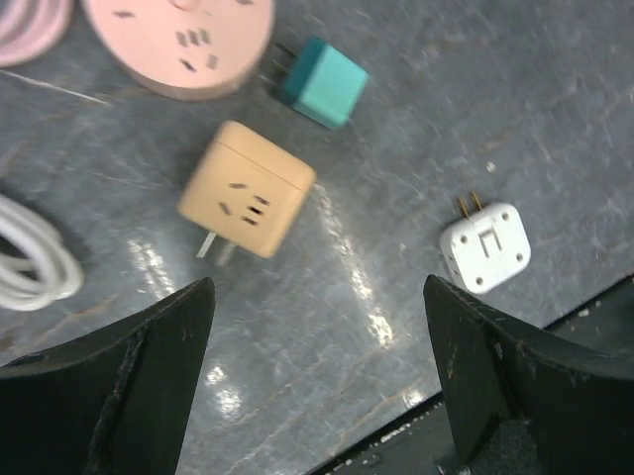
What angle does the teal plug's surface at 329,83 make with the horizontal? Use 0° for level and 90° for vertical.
0 degrees
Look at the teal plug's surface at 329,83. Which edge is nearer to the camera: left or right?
left
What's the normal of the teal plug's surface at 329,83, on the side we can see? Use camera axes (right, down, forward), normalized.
x=0.24, y=0.09, z=-0.97
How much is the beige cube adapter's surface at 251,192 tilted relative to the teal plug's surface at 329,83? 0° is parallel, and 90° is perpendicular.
1 degree
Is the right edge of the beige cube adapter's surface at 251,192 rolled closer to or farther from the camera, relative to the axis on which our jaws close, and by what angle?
14 degrees farther
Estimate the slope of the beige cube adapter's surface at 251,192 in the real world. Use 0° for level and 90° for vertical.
1 degree
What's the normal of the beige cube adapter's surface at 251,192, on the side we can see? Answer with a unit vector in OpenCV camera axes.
x=0.23, y=0.09, z=-0.97
